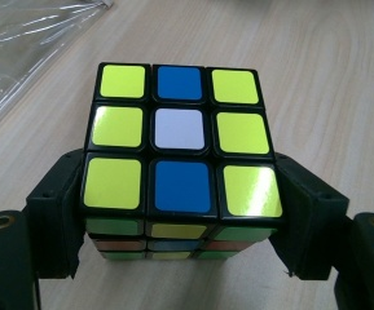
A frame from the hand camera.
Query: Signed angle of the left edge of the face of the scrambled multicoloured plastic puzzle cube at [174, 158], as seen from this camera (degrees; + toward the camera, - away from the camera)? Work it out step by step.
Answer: Normal (right, down, forward): (0.13, -0.47, -0.87)
Result: 6
